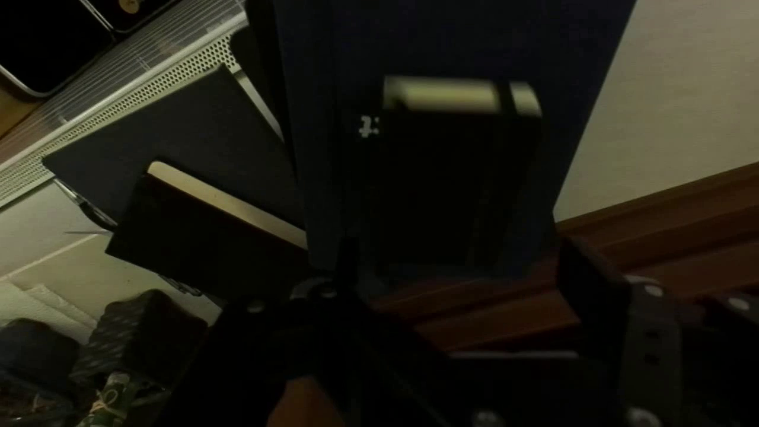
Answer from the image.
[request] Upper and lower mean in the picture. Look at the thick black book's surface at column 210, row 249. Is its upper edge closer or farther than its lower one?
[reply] Closer
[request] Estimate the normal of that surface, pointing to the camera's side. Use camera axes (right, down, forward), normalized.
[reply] [-0.06, 0.64, -0.77]
